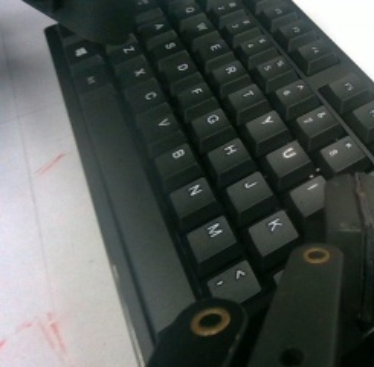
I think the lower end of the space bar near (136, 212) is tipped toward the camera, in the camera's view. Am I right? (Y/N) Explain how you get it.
Ends: lower (177, 328); upper (94, 89)
Axis, upper to lower (right, down, forward): [0.31, 0.74, -0.60]
Result: Y
